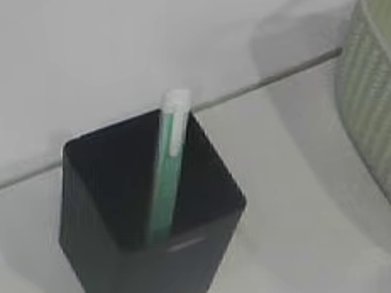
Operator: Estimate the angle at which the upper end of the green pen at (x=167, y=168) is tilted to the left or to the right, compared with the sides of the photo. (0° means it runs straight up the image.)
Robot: 7° right
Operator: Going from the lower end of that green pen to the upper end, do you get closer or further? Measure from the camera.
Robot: further
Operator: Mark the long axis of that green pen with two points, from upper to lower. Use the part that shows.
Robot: (x=177, y=89) and (x=157, y=244)
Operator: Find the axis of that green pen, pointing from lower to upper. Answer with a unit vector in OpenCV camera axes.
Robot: [0.09, -0.83, 0.55]
